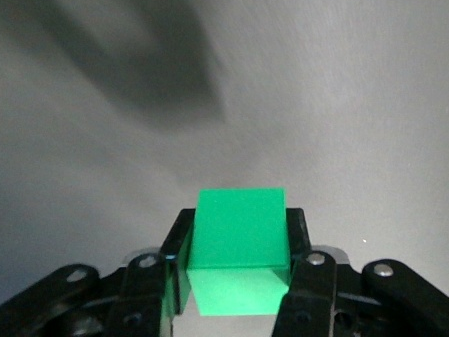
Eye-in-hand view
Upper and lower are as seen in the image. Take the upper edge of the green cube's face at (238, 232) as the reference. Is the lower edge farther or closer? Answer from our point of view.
Closer
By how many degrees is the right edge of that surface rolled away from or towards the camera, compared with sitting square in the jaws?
1 deg away from the camera
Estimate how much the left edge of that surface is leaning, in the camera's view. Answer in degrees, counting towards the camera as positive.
-4
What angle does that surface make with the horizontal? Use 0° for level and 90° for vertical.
87 deg
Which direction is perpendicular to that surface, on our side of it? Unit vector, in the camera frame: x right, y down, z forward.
(-0.07, -0.68, -0.73)
